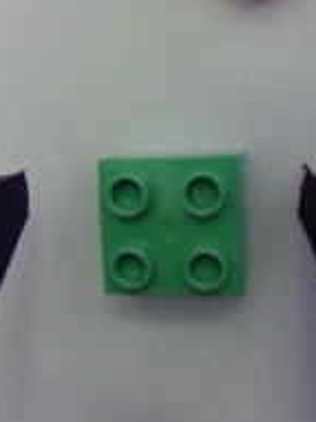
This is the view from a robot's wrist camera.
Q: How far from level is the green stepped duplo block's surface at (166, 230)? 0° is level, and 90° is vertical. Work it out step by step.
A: Normal (right, down, forward): (-0.10, 0.21, -0.97)
Up: (-0.23, 0.15, -0.96)
Result: 8°
